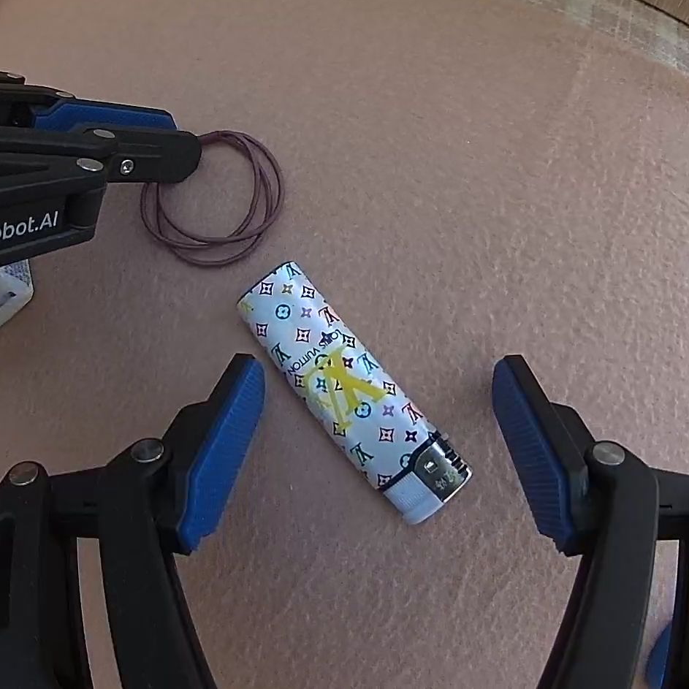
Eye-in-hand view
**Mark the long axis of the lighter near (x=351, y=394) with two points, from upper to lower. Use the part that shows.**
(x=267, y=274) and (x=440, y=508)

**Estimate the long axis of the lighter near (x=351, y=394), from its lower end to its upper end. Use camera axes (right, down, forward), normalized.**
x=-0.58, y=-0.79, z=0.20

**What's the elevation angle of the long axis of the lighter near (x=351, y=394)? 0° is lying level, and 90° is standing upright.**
0 degrees

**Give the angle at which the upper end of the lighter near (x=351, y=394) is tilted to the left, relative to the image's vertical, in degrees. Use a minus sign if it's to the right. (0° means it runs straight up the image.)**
37

